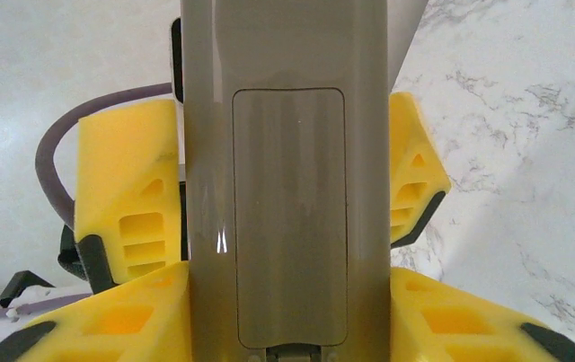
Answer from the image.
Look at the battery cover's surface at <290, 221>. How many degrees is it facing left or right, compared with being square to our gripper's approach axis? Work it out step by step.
Normal (right, down, forward): [0.06, 0.09, -0.99]
Fingers: [0.01, -0.50, 0.87]
Result: 4° right
